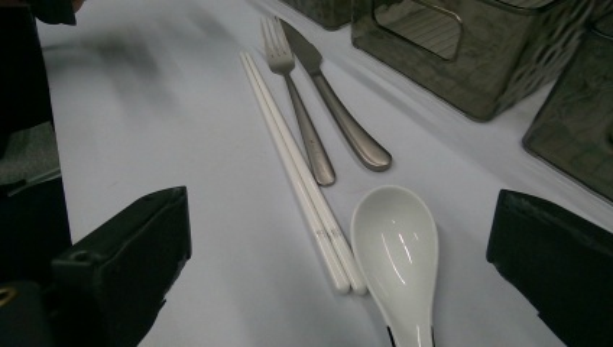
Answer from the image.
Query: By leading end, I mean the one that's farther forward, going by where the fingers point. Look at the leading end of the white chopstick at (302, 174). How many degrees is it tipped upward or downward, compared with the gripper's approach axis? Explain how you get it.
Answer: Ends: upper (243, 53); lower (362, 294)
Axis, lower to upper (right, down, forward): [-0.35, -0.69, 0.63]
Fingers: [-0.01, -0.31, 0.95]
Result: 30° up.
